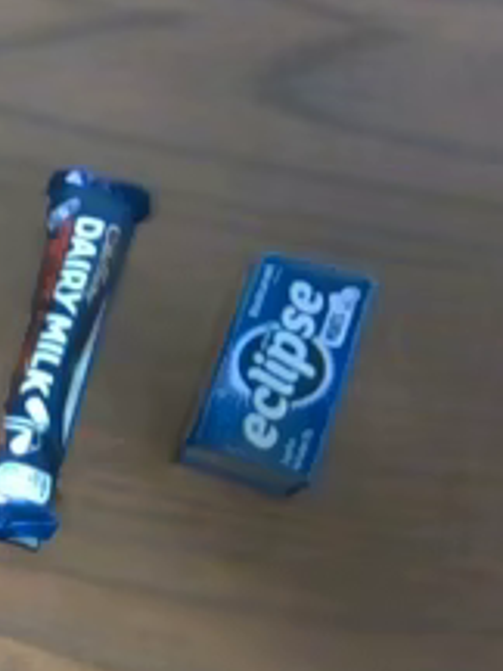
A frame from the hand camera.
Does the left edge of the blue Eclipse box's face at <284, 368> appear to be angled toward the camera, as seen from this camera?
yes
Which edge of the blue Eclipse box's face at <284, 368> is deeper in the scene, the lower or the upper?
upper
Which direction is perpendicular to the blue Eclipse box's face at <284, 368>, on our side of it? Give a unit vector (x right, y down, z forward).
[0.30, -0.40, -0.86]
